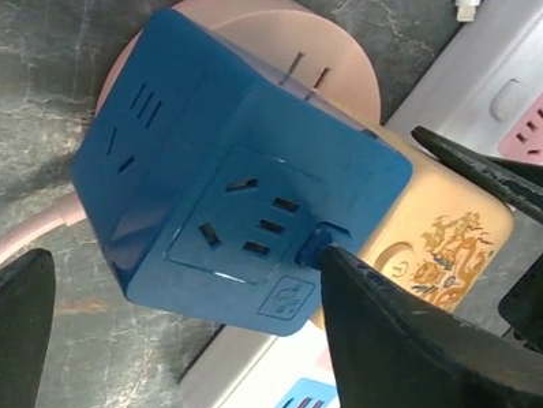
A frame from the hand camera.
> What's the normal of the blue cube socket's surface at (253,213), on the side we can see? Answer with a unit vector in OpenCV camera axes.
(0.43, 0.50, -0.75)
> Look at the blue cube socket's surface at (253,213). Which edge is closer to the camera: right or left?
The left edge
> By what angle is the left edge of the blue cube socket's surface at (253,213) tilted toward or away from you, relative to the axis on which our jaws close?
19° toward me
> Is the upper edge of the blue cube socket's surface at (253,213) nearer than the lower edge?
Yes
